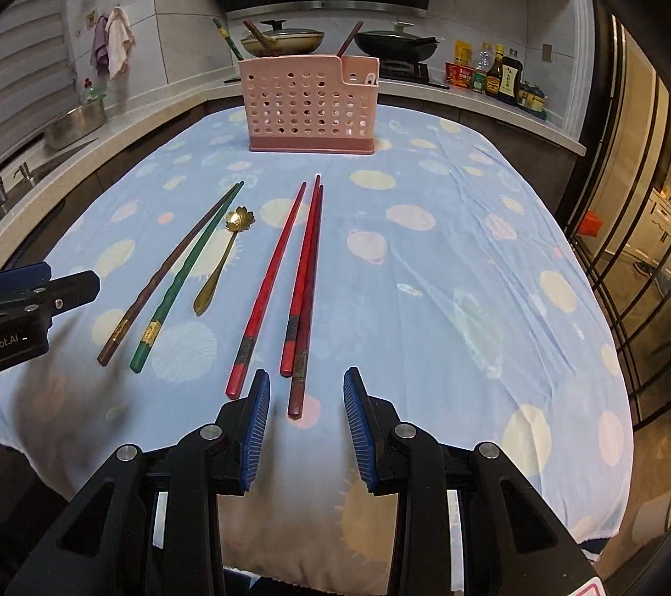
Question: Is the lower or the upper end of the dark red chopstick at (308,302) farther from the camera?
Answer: upper

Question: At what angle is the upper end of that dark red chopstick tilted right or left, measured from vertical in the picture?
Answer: 7 degrees right

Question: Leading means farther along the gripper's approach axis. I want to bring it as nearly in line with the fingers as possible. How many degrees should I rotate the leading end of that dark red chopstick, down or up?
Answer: turn it 37 degrees down

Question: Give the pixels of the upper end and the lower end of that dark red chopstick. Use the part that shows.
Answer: (322,185) and (293,419)

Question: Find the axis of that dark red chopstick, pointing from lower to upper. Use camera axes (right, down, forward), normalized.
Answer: x=0.03, y=-0.76, z=0.65

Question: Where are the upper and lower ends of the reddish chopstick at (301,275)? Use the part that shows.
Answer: (318,175) and (284,377)

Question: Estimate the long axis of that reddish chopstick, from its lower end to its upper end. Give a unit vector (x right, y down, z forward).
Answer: x=0.05, y=-0.77, z=0.64

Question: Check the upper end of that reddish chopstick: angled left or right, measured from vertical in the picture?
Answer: right

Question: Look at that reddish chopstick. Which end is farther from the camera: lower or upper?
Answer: upper

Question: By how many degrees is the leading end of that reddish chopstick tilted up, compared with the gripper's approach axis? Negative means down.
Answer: 38

